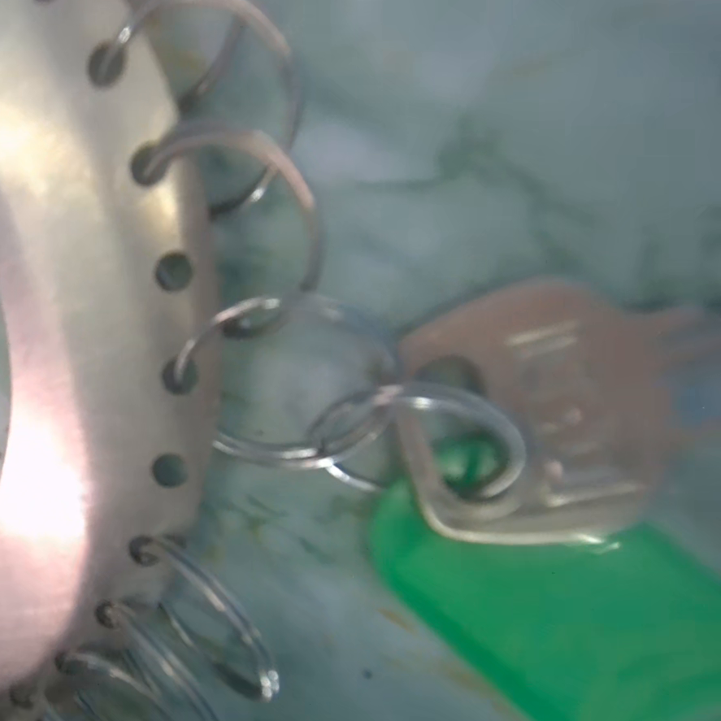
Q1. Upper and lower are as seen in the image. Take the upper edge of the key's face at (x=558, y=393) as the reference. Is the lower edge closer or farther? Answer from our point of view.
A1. farther

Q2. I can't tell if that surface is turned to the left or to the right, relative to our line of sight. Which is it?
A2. to the right

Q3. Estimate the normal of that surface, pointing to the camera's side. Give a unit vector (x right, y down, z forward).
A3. (0.15, 0.12, -0.98)

